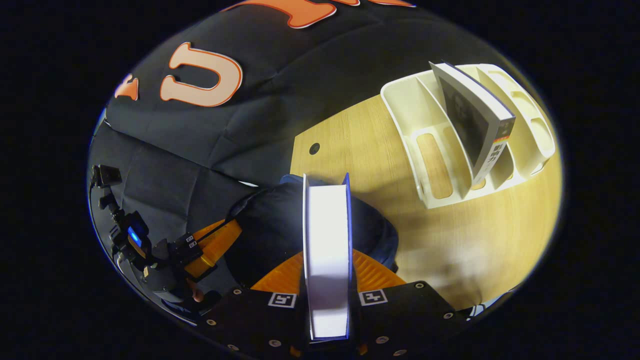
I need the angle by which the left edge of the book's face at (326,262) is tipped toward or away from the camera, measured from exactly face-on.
1 degree away.
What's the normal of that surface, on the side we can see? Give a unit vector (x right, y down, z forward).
(-0.06, -0.39, -0.92)
